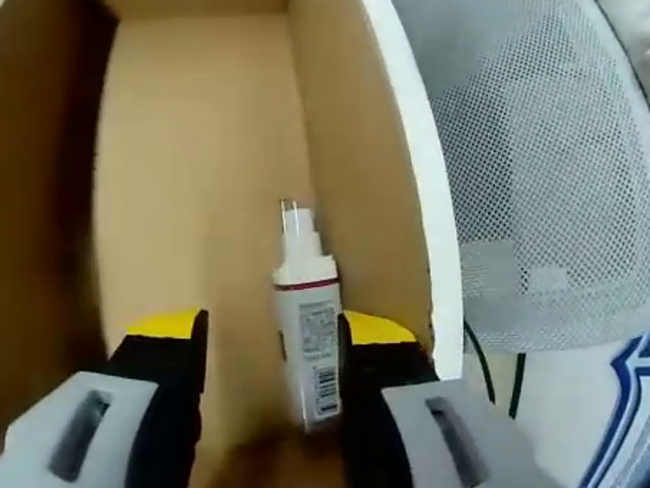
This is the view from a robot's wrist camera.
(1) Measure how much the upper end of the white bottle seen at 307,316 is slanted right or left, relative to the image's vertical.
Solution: 5° left
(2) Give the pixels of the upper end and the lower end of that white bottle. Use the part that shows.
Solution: 296,200 and 316,430
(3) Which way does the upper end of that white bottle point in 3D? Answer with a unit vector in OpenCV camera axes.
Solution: [-0.11, -0.99, 0.05]
